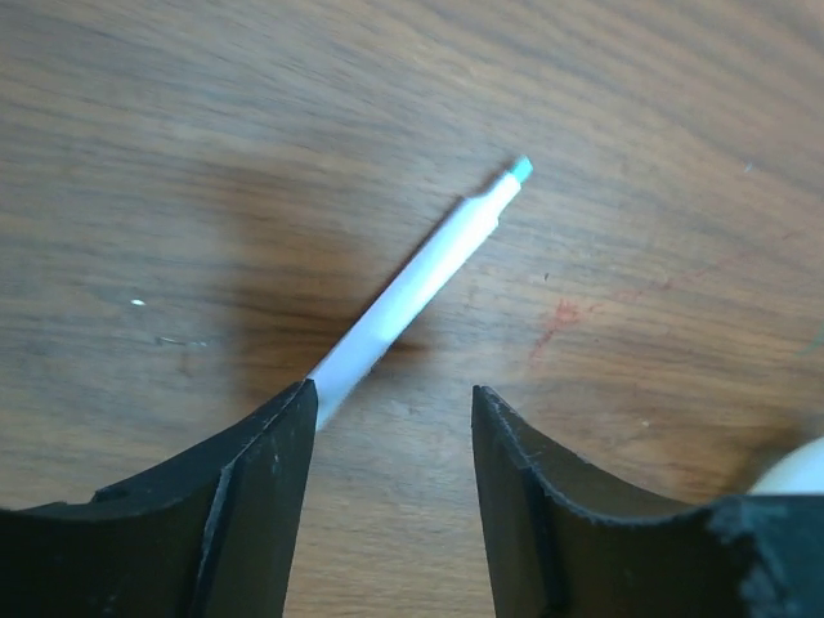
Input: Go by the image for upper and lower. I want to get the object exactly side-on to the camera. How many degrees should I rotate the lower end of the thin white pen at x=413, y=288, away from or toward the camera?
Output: turn it toward the camera by 2 deg
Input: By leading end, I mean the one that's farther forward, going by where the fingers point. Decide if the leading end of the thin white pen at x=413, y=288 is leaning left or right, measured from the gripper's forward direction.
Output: right
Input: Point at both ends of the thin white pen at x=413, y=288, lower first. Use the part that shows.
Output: x=303, y=416 and x=526, y=158
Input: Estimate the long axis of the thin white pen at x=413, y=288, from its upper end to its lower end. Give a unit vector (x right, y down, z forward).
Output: x=-0.65, y=0.75, z=0.07
